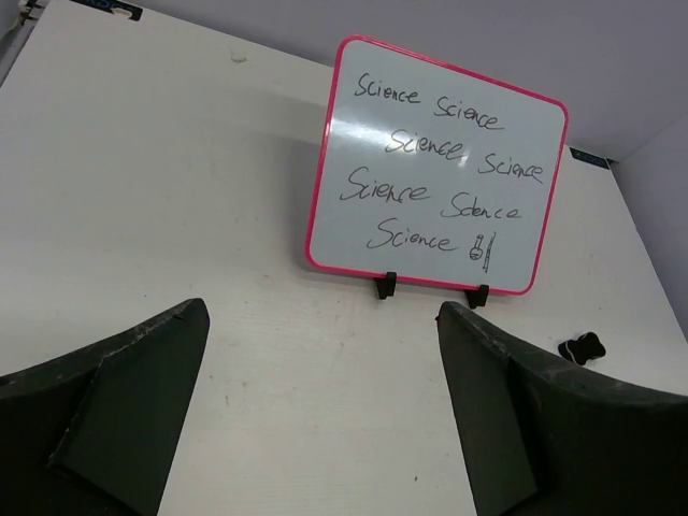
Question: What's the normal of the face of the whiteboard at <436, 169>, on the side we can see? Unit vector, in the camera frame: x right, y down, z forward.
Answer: x=0.32, y=0.14, z=-0.94

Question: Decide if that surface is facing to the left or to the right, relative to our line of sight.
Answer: right

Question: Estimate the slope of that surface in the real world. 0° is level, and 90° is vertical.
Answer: 35°

